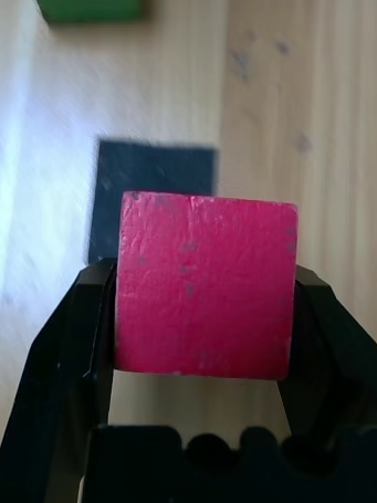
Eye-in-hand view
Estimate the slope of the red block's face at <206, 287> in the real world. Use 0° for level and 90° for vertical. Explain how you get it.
Normal (right, down, forward): (0.09, 0.00, -1.00)
Up: (0.11, -0.12, -0.99)
Result: 7 deg.
